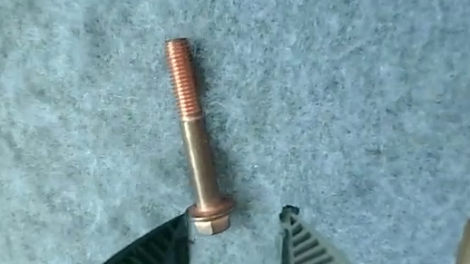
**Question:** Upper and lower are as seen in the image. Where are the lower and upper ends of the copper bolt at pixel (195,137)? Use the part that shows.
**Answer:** (217,233) and (173,39)

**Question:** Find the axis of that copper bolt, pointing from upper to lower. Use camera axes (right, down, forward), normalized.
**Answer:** (0.19, 0.96, 0.20)

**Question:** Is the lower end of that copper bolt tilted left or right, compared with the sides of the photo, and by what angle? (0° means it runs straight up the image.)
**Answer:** 13 deg right

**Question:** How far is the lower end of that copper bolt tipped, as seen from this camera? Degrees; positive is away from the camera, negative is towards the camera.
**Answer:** 12

